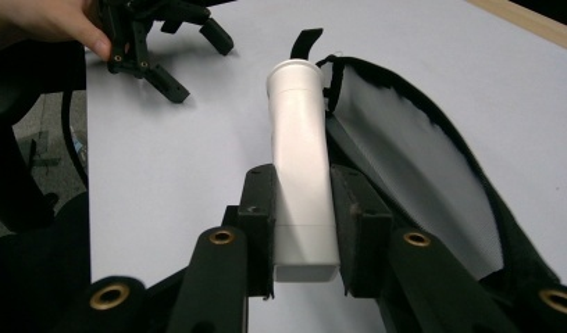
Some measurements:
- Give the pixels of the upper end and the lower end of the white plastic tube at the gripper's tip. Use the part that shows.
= x=294, y=59 and x=307, y=281
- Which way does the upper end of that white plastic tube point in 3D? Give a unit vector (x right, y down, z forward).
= x=-0.02, y=-0.85, z=0.53
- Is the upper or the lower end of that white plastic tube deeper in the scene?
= The upper end
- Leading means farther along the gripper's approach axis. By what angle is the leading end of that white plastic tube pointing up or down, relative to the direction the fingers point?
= 40 degrees up
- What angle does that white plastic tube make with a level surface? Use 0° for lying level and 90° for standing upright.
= 7 degrees
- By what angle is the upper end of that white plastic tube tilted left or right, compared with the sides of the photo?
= 3 degrees left
